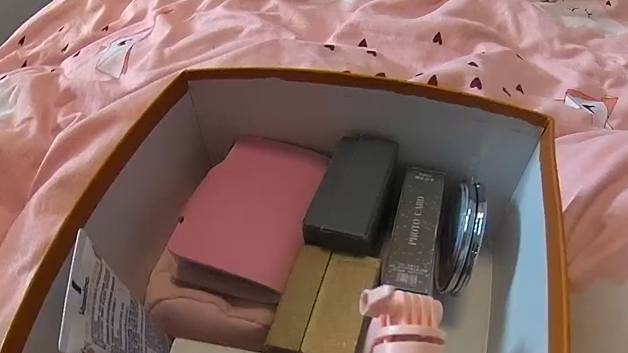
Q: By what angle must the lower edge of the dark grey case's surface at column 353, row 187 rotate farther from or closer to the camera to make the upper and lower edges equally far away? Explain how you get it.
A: Normal (right, down, forward): x=-0.12, y=-0.67, z=-0.73
Result: turn it farther from the camera by 41 degrees
